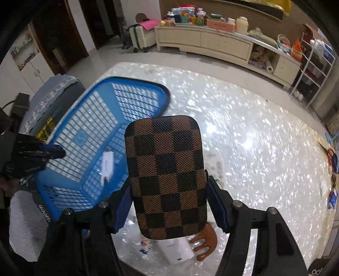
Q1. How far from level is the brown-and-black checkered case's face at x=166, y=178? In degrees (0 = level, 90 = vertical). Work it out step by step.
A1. Normal (right, down, forward): [0.01, -0.25, -0.97]
Up: [-0.10, -0.49, -0.87]
Result: 16°

